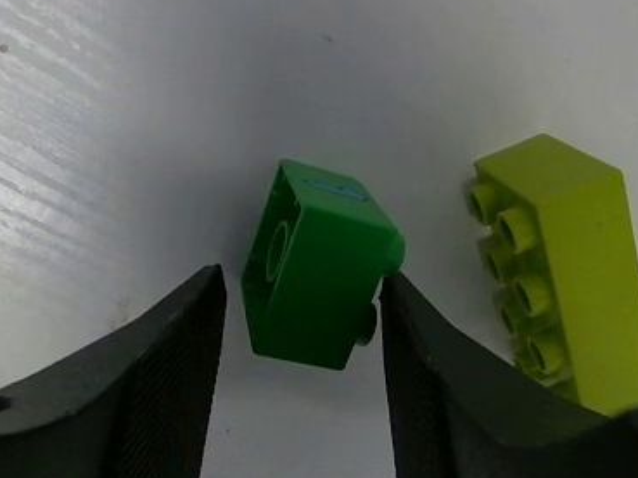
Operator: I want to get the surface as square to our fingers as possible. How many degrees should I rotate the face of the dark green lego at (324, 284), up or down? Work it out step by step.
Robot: Normal (right, down, forward): [0.13, 0.44, -0.89]
Fingers: [0.02, -0.81, 0.59]
Result: Turn it 27 degrees down
